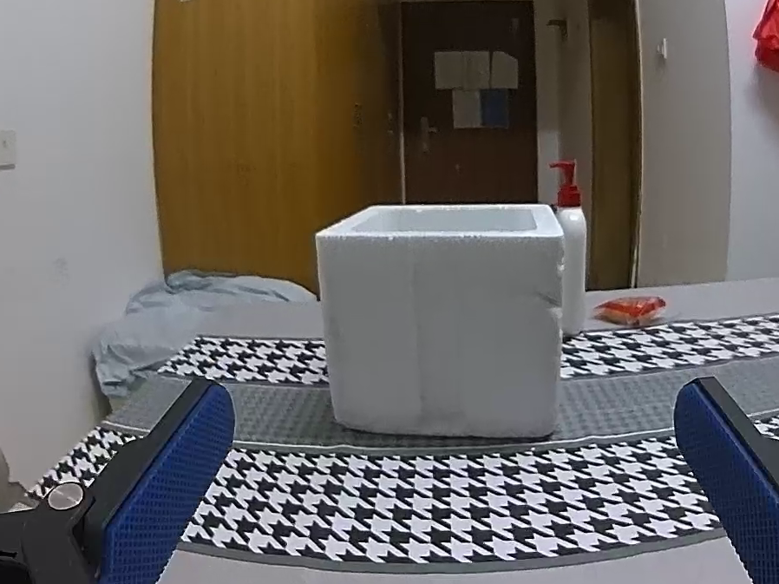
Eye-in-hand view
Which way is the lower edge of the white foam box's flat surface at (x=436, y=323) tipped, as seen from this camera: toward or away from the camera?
away from the camera

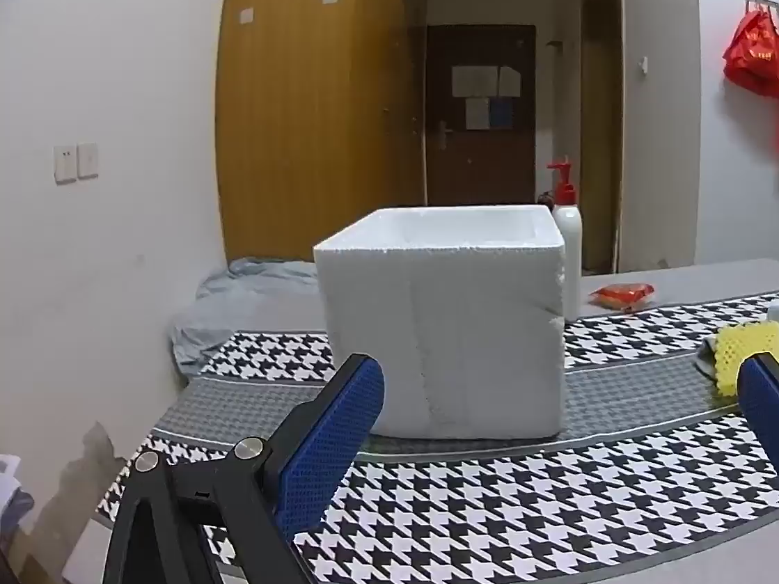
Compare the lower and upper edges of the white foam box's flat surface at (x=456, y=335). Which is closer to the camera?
the upper edge

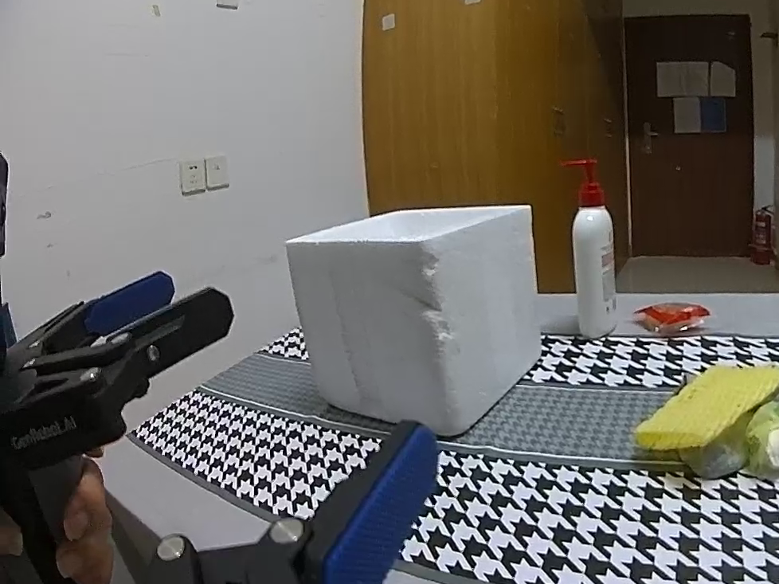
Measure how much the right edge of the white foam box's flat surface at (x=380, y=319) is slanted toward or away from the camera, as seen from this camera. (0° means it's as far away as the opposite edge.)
44° toward the camera

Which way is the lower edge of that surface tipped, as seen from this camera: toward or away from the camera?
away from the camera

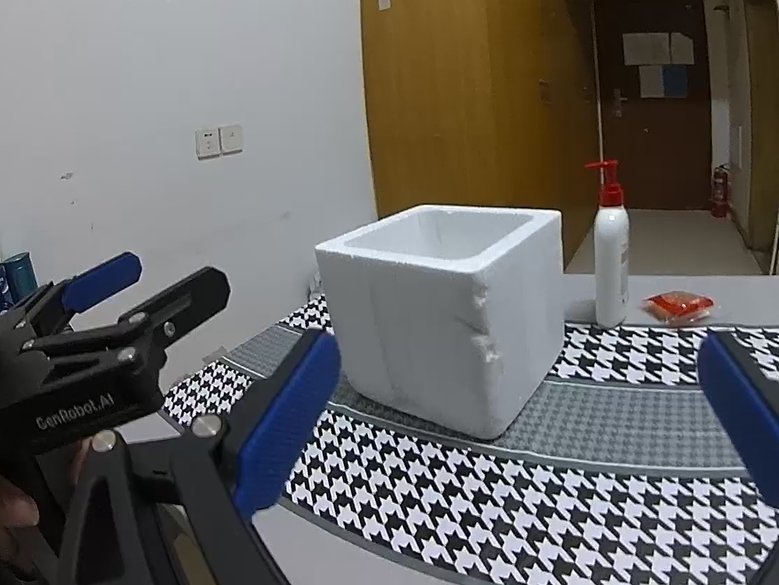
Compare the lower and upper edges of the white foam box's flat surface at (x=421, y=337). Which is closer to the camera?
the upper edge

